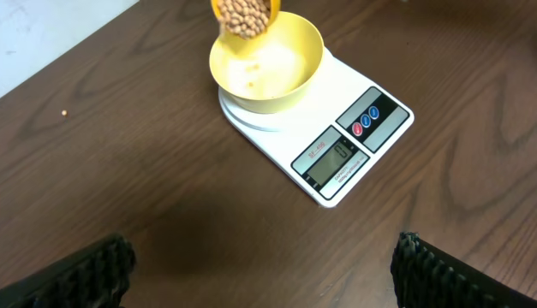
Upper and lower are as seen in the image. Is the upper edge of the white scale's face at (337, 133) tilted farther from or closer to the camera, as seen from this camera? Farther from the camera.
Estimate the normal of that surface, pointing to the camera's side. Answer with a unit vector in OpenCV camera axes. (-0.02, -0.37, -0.93)
